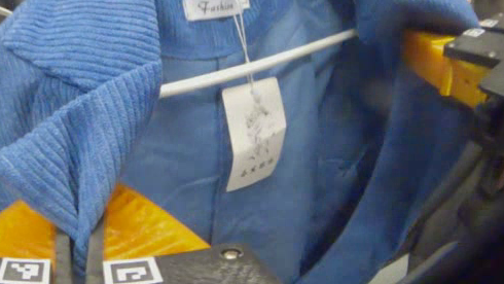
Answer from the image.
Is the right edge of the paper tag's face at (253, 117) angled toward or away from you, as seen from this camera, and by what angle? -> 34 degrees away.
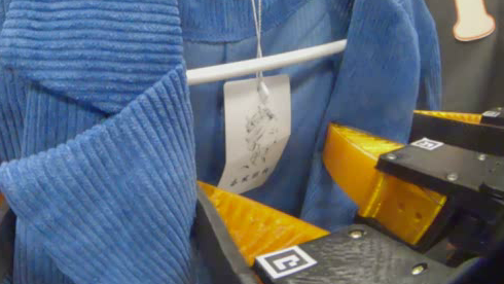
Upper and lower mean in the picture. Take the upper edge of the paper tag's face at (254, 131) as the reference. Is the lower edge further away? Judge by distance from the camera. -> Yes.
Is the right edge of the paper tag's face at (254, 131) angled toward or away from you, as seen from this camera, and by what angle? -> 36 degrees away.
